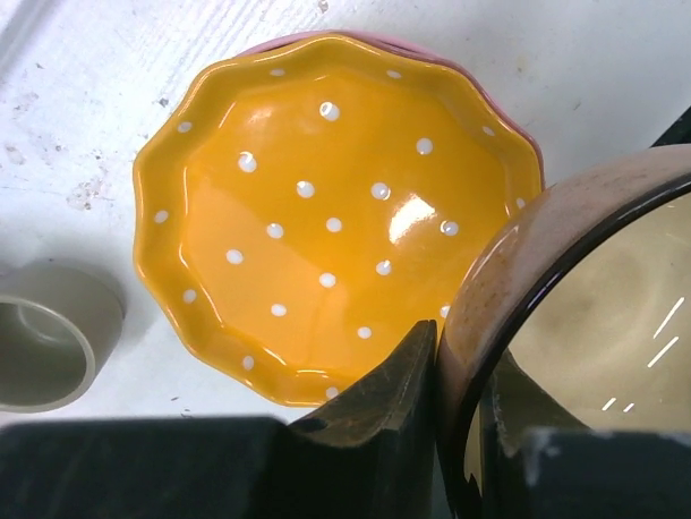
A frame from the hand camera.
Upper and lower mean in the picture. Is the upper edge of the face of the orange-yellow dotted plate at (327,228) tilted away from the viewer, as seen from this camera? nope
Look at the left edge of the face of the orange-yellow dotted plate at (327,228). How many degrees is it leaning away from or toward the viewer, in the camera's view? away from the viewer by 7 deg
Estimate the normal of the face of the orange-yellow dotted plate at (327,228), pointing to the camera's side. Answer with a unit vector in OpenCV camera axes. [-0.07, 0.45, -0.89]
